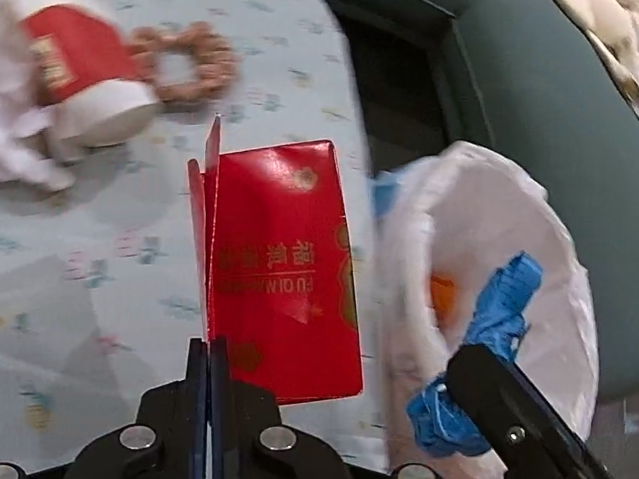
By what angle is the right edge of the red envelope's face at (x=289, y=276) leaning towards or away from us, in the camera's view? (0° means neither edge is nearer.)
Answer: 4° towards us
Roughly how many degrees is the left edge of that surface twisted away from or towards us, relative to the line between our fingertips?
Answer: 15° away from us
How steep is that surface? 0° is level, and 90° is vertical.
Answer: 33°
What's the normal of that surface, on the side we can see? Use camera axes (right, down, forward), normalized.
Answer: x=0.00, y=-0.12, z=-0.99
